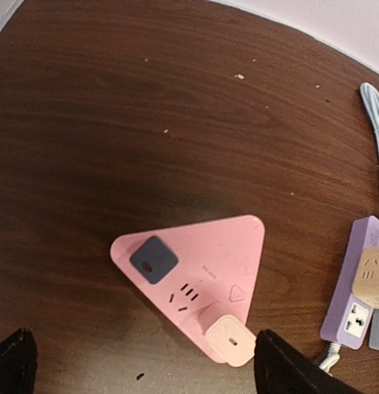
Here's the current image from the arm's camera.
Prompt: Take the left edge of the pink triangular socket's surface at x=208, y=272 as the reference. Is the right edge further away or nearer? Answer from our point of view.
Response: Further away.

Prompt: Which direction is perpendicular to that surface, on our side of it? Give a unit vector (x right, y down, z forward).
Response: x=0.10, y=-0.16, z=-0.98

